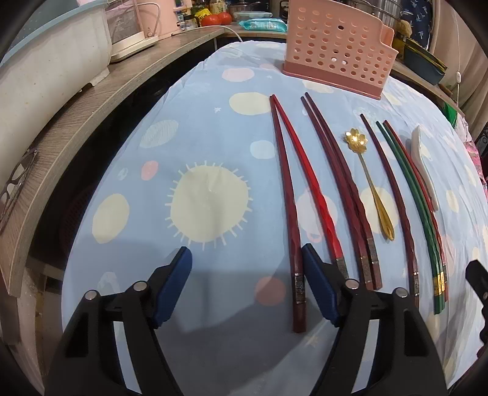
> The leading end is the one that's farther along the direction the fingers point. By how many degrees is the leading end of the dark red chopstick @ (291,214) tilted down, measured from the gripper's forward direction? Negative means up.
-44
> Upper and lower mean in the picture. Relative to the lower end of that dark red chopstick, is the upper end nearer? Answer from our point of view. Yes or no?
no
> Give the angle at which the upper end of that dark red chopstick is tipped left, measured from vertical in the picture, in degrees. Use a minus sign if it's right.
7
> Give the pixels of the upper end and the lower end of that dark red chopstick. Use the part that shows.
(270,96) and (299,332)
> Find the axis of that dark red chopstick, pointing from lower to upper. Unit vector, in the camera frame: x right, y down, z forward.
(0.00, -0.86, 0.50)
